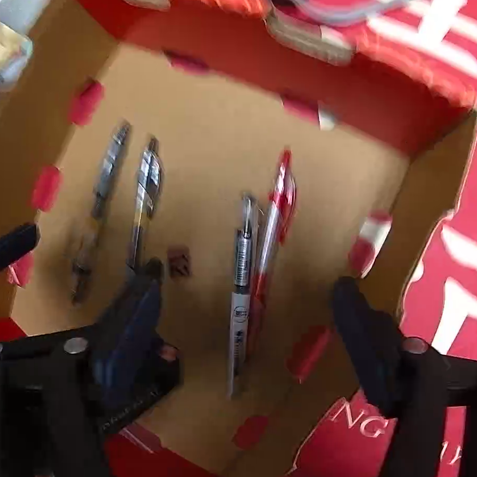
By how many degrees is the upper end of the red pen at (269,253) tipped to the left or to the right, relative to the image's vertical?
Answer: right by 13°
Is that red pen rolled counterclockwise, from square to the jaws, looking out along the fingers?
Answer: no
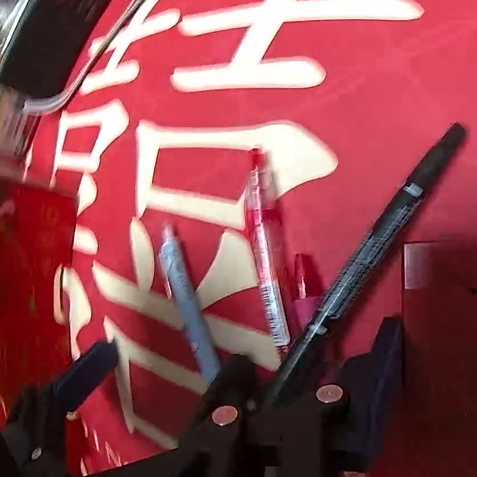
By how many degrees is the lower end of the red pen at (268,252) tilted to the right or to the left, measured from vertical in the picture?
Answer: right by 9°
